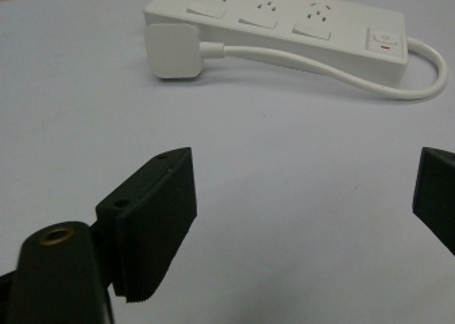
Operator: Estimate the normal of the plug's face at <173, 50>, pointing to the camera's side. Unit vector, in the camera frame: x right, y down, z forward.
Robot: [-0.07, 0.45, -0.89]
